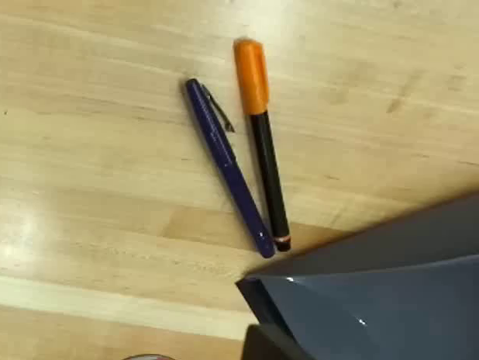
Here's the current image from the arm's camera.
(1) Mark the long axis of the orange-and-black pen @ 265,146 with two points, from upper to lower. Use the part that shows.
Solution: 245,38 and 283,251
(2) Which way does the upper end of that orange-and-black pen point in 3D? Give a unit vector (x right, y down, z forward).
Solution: (-0.19, -0.85, -0.48)
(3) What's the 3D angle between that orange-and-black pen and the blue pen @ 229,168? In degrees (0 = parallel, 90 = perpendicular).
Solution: 10°
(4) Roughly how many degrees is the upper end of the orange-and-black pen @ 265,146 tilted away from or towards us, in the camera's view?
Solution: towards us by 27°
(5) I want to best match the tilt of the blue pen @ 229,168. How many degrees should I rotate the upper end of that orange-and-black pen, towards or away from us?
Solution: turn it towards us by 1°
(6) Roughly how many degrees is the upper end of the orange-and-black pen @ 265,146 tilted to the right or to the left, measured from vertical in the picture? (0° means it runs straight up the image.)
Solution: to the left by 10°
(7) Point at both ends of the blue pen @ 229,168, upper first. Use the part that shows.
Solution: 188,79 and 269,257
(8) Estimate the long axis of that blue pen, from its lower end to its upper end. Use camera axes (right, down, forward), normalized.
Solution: (-0.35, -0.80, -0.49)
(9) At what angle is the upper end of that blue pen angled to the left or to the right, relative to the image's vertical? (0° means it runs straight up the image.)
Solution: to the left by 24°
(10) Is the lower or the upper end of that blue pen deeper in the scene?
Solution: the lower end
